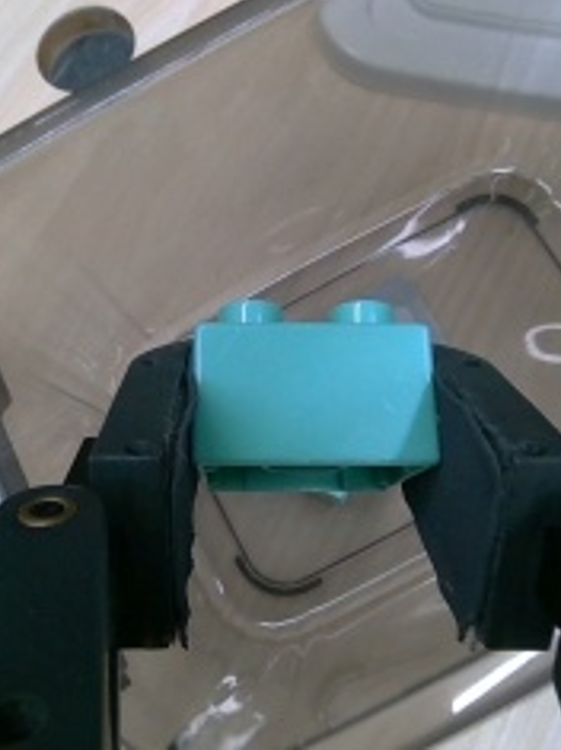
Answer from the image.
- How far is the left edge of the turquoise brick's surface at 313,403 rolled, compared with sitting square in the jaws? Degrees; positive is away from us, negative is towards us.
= 2
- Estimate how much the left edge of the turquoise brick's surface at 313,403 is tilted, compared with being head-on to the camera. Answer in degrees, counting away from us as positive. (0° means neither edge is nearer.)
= -4
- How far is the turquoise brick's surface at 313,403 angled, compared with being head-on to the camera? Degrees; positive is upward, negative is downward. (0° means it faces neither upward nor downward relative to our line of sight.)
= 8
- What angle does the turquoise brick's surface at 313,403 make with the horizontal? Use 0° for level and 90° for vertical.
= 7°
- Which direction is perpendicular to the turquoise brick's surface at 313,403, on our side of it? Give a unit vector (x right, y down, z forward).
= x=0.02, y=-0.18, z=-0.98
